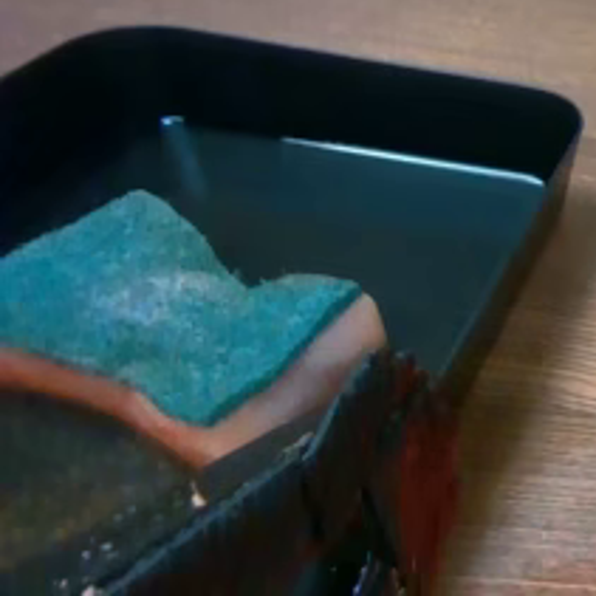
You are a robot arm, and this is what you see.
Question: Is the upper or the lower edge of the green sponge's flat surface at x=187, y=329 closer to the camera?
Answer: Lower.

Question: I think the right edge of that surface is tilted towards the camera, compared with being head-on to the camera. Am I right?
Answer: Yes.

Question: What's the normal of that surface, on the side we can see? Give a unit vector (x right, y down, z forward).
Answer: [-0.26, -0.65, -0.72]

